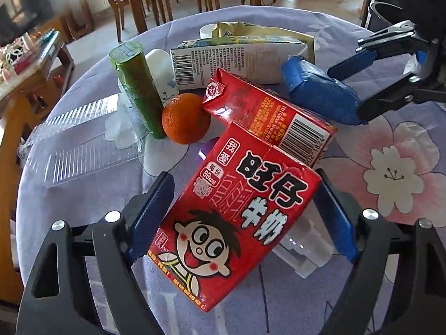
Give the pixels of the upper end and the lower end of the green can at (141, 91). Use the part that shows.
(122, 42) and (163, 138)
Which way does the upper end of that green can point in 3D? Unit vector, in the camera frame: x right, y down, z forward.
[-0.12, -0.51, -0.85]
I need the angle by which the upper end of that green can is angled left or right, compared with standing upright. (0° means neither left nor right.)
1 degree right
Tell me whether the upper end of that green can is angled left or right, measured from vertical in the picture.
Left
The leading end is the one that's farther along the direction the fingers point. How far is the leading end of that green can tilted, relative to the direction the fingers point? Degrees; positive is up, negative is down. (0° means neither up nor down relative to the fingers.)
-59
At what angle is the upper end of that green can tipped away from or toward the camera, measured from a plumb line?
4 degrees away
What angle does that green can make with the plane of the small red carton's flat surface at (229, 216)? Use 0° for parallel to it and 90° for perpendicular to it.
65 degrees
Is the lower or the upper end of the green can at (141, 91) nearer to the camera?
Upper
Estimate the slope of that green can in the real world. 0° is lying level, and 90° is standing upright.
86 degrees
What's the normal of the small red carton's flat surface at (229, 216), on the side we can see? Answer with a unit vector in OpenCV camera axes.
[-0.37, -0.16, -0.92]
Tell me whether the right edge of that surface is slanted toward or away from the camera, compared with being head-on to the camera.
Toward
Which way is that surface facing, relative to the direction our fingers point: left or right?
Left
